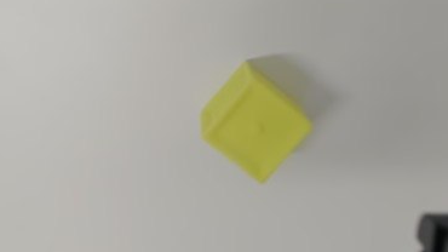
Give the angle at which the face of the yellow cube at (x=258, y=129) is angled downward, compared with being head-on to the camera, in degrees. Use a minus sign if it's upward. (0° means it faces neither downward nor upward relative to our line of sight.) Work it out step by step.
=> Normal (right, down, forward): (0.08, 0.27, -0.96)
Result: 16
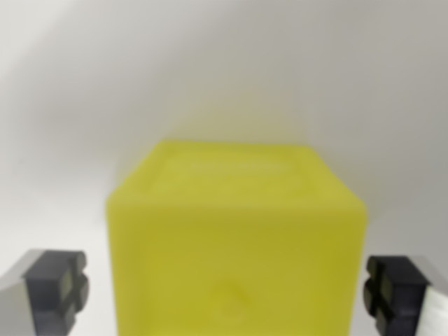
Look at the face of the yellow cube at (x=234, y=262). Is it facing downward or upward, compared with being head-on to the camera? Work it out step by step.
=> Normal (right, down, forward): (0.04, 0.28, -0.96)
Result: downward
